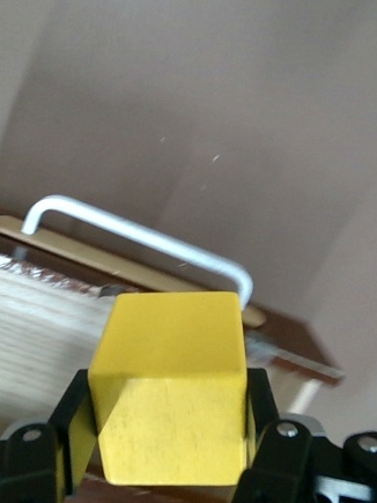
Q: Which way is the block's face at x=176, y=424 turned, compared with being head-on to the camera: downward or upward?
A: Downward
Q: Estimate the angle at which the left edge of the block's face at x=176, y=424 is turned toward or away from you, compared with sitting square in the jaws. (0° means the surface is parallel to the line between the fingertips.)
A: 4° away from me
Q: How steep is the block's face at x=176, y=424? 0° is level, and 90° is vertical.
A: 8°
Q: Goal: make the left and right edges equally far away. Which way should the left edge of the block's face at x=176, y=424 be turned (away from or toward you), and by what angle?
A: Turn it 7° toward me
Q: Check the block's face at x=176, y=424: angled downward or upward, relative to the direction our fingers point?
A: Downward
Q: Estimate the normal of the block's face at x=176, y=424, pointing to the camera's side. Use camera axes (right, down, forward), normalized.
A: (-0.07, 0.37, -0.92)
